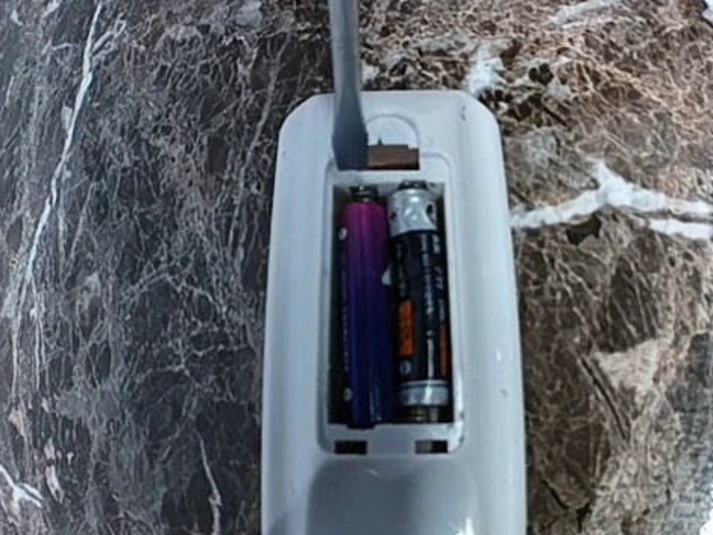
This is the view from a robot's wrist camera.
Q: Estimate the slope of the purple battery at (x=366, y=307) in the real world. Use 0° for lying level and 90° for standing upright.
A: 15°
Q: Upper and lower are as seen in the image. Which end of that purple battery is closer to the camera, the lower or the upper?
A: the lower end
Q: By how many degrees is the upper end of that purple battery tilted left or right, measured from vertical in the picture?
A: left by 1°
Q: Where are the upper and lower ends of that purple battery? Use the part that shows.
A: (x=363, y=188) and (x=369, y=426)
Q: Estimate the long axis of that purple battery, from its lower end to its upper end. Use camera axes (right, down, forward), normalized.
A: x=-0.02, y=-0.94, z=0.34
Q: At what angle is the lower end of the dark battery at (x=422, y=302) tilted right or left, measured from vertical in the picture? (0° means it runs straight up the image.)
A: right by 3°
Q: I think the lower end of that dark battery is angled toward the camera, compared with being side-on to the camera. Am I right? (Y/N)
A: Y
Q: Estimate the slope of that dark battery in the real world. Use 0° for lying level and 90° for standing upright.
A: 15°
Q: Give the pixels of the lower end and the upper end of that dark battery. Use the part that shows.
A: (x=428, y=422) and (x=414, y=182)
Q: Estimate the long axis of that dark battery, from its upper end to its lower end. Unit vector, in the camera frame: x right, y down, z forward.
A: x=0.02, y=0.94, z=-0.35
